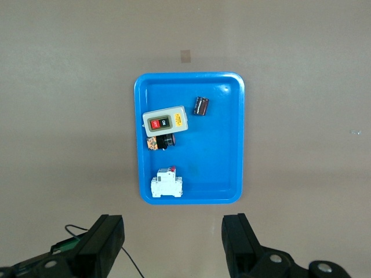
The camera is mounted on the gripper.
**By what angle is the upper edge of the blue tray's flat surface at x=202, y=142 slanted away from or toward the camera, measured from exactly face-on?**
toward by 11 degrees

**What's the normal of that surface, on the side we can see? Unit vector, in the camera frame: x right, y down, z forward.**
[-0.02, 0.17, -0.98]

